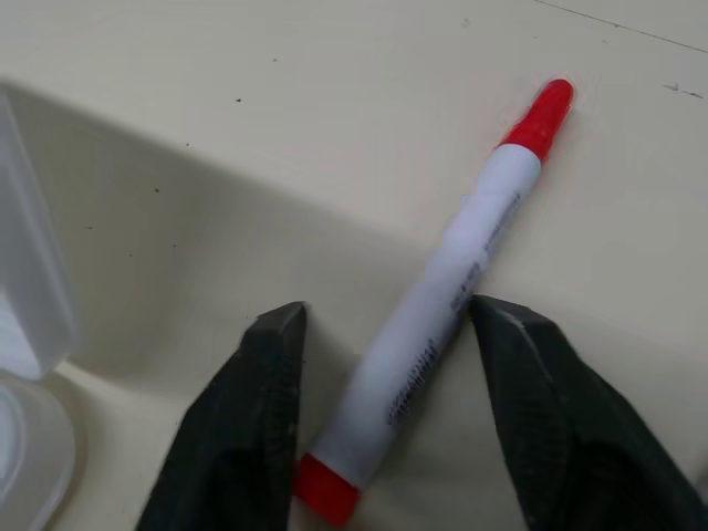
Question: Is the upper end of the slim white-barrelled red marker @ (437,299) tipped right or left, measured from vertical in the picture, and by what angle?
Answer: 30 degrees right

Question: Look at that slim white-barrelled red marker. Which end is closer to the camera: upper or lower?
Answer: lower

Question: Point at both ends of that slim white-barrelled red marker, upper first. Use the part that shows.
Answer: (564,80) and (313,510)

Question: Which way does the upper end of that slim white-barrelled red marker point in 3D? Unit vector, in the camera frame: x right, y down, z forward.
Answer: [0.53, -0.79, 0.31]

